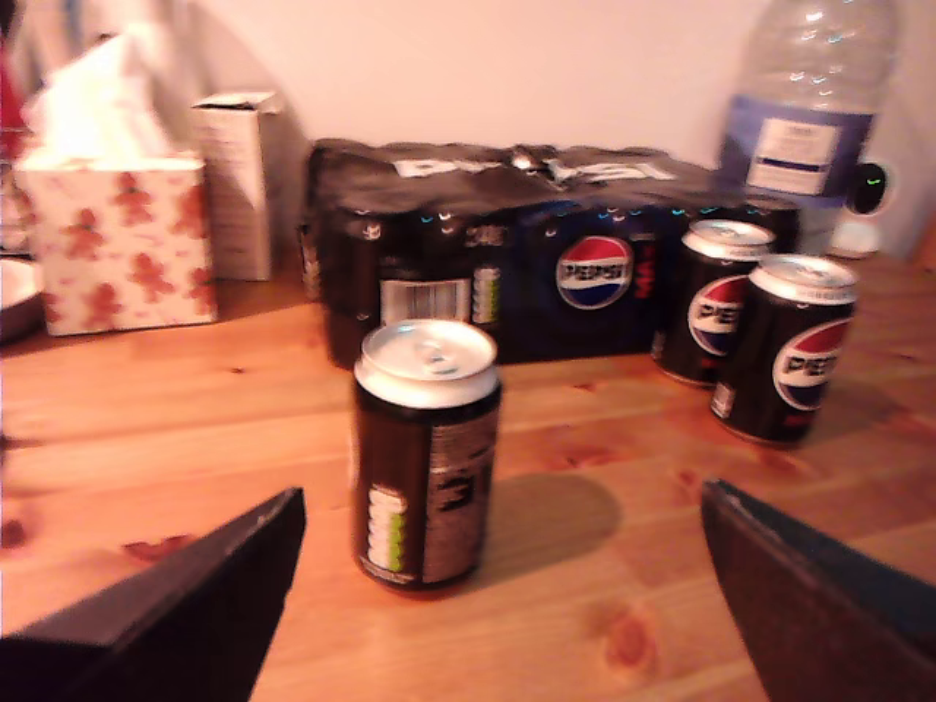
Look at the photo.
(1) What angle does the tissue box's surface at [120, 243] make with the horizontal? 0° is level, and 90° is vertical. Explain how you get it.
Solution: Normal (right, down, forward): (0.37, 0.44, -0.82)
Up: (0.07, -0.88, -0.46)
Result: 89°
